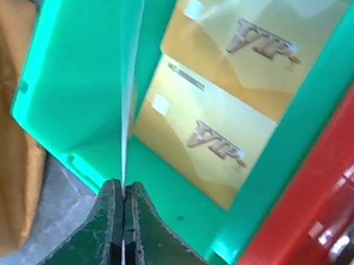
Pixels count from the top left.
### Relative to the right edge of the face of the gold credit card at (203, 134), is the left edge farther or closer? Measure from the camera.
Farther

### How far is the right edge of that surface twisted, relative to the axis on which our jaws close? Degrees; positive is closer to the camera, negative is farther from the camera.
45

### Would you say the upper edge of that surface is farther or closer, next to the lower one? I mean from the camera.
Closer

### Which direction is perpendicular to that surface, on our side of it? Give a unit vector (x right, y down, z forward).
(-0.63, 0.19, -0.76)

